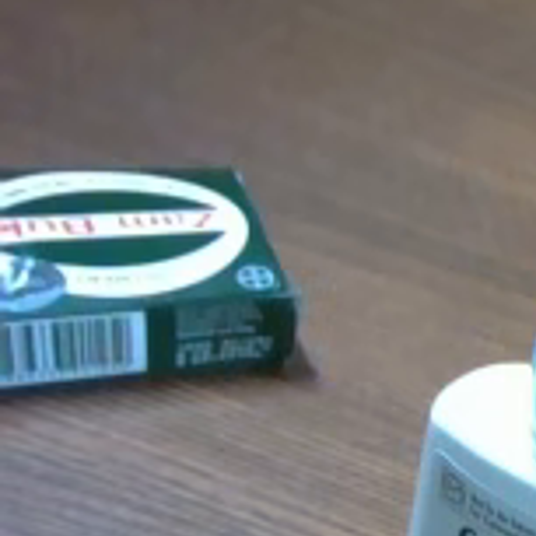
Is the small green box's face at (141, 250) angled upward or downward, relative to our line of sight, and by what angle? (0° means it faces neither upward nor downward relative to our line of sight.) 53° up
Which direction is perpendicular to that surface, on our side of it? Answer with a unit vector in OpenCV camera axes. [0.04, -0.79, -0.61]
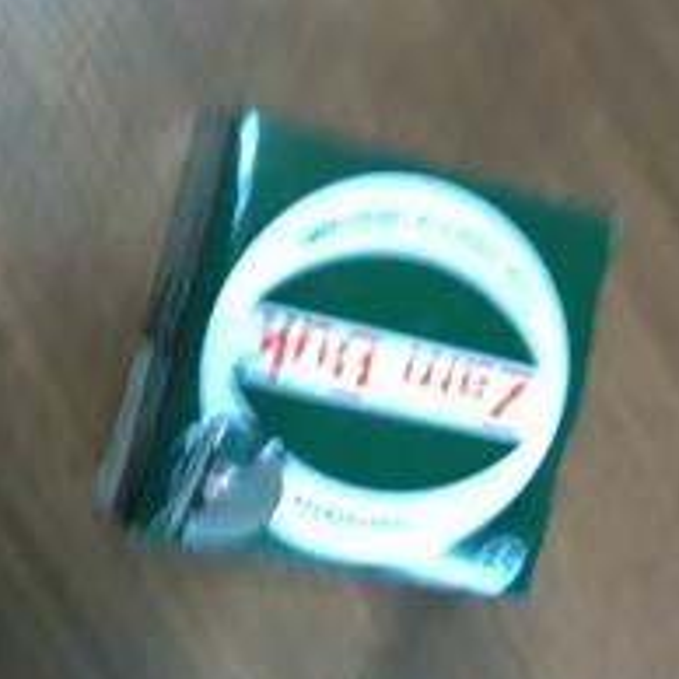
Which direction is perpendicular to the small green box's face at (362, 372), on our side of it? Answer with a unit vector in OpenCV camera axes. [0.31, 0.13, -0.94]
